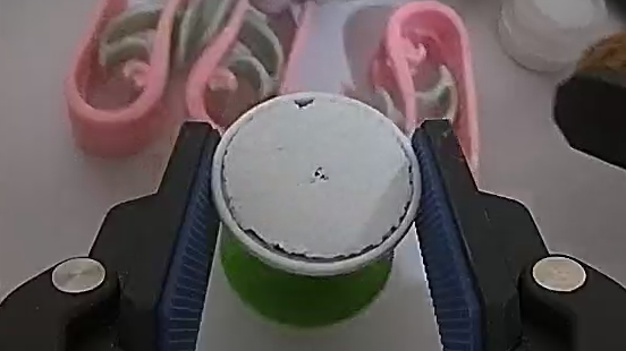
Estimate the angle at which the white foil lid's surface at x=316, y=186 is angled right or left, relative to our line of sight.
8 degrees right
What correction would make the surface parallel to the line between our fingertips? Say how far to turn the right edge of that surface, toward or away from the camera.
turn it 6 degrees toward the camera
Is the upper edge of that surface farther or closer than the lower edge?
farther
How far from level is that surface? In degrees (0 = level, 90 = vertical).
3 degrees
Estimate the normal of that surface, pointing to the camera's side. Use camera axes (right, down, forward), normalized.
x=0.12, y=-0.40, z=-0.91
